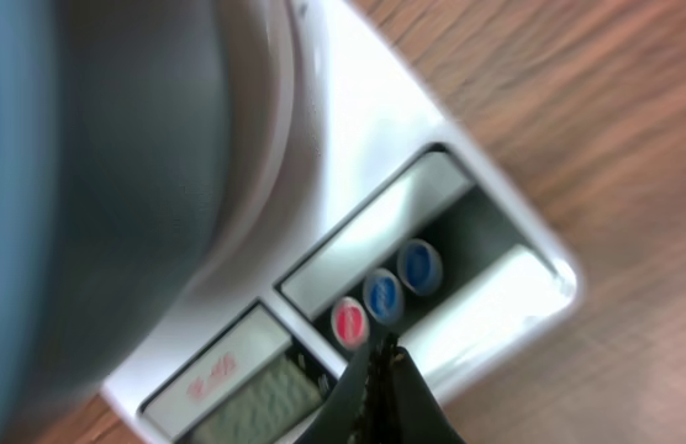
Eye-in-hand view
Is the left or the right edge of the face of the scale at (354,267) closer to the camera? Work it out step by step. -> Normal (right, down, forward): x=-0.23, y=0.19, z=-0.95
Result: right
